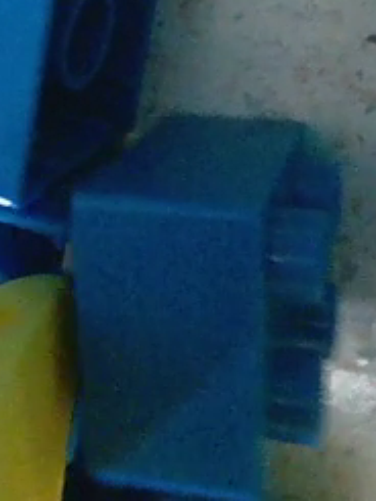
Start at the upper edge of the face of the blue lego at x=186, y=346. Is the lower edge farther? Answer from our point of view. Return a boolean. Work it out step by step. Normal (right, down, forward): [-0.22, 0.44, -0.87]
Result: True
